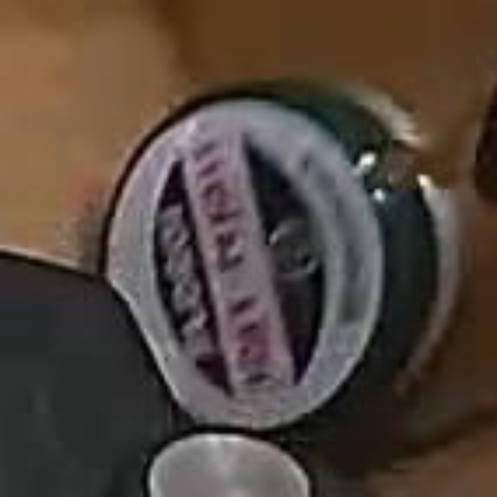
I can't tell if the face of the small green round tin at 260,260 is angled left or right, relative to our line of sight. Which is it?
Left.
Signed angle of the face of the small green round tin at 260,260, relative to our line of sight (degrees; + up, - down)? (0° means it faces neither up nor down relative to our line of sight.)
0
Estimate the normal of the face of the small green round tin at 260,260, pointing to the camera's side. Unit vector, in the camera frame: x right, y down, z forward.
[-0.72, 0.00, -0.69]
